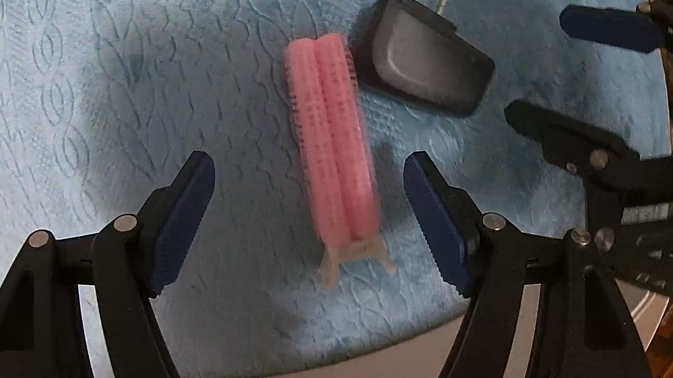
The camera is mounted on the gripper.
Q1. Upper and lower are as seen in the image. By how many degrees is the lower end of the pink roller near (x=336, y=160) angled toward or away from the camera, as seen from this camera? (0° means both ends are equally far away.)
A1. 13 deg away from the camera.

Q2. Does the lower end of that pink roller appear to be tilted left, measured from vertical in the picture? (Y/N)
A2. N

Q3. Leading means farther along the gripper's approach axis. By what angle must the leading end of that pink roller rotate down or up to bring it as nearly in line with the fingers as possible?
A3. Turn it 69 deg down.

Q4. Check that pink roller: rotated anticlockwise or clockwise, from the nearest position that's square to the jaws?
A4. Anticlockwise.

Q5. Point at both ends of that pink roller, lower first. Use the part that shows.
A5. (x=354, y=283) and (x=316, y=36)

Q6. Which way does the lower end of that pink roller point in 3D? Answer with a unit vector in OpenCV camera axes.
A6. [0.15, 0.95, 0.28]

